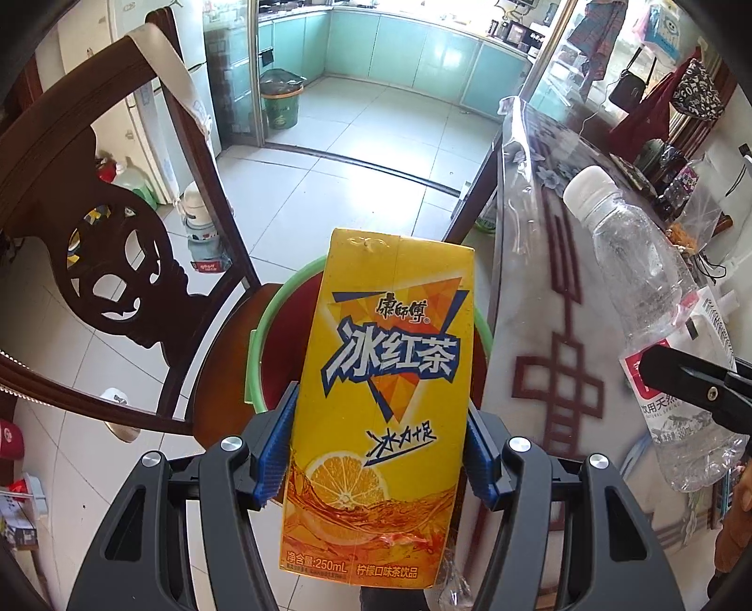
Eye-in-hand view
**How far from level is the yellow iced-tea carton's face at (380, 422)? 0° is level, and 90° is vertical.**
10°

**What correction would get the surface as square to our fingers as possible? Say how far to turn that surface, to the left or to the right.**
turn it to the left by 1°

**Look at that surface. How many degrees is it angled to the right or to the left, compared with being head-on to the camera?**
to the right by 2°

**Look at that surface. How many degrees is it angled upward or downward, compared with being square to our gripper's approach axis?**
upward by 32°

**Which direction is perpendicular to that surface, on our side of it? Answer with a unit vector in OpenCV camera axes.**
(0.02, -0.33, -0.94)

